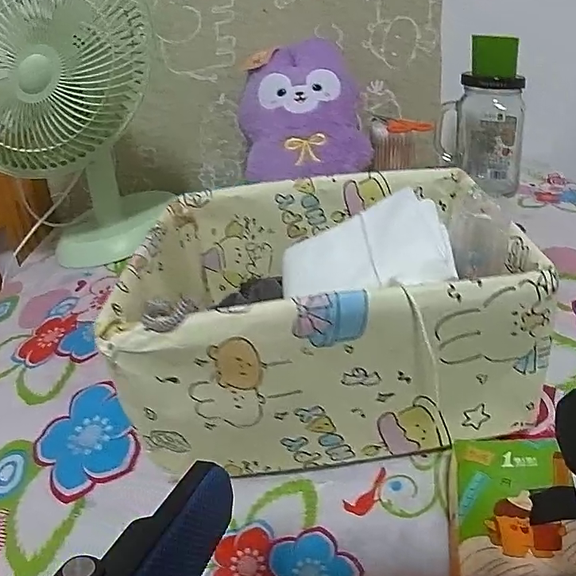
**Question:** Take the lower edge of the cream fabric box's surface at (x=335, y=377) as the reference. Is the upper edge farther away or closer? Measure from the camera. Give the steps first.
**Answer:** Normal (right, down, forward): (0.03, 0.50, -0.86)
Result: closer

